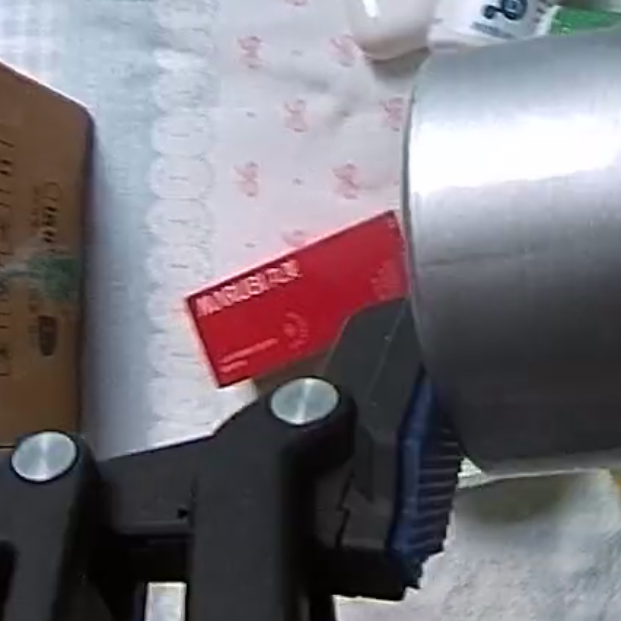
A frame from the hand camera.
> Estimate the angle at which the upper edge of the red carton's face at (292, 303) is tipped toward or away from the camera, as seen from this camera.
0°.
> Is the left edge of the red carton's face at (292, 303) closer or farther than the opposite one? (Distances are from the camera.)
Farther.
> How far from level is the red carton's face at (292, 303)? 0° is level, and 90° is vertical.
3°.
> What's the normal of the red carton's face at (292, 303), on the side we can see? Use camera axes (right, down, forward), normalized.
x=-0.33, y=0.01, z=-0.94
